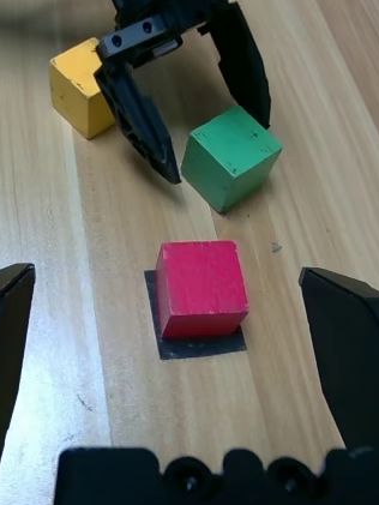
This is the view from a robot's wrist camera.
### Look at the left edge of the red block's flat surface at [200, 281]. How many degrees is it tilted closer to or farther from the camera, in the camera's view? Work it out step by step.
Normal (right, down, forward): (0.16, -0.42, -0.89)
Result: 11° closer to the camera

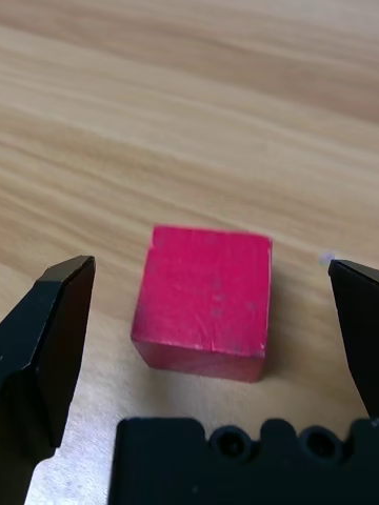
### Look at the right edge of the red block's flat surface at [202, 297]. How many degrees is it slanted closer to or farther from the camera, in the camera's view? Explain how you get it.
Normal (right, down, forward): (-0.10, -0.48, -0.87)
Result: 5° closer to the camera

